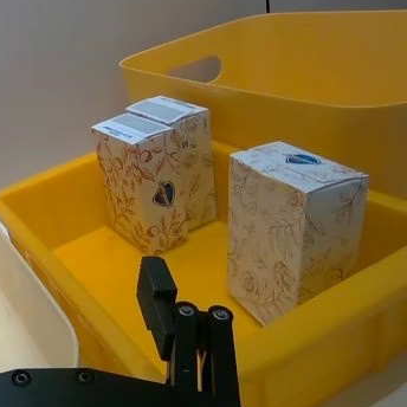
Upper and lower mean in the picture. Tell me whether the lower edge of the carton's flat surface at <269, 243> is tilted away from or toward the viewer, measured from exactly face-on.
away from the viewer
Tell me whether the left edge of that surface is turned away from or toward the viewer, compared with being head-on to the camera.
away from the viewer
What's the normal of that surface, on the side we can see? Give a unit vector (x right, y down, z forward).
[-0.84, 0.27, -0.46]
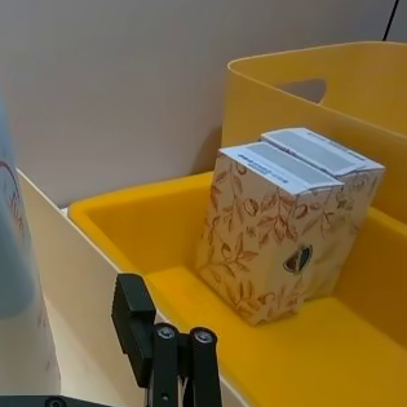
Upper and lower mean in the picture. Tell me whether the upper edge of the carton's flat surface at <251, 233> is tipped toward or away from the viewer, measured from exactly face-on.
toward the viewer
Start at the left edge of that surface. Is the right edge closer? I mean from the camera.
yes
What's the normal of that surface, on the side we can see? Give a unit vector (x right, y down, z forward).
[-0.79, 0.18, -0.59]
